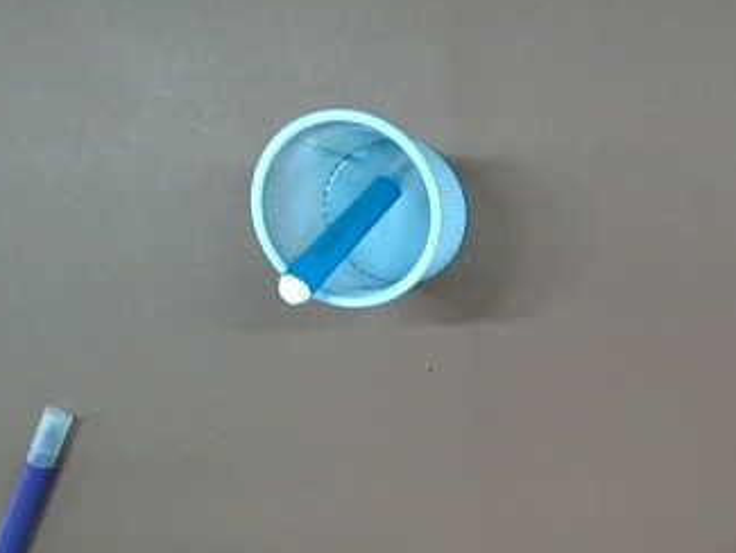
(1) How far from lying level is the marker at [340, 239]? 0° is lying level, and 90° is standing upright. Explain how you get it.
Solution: Ends: upper [394, 179]; lower [286, 299]
Axis, lower to upper (right, down, forward): x=0.46, y=-0.56, z=0.69
Up: x=-0.26, y=0.06, z=-0.96
Result: 55°
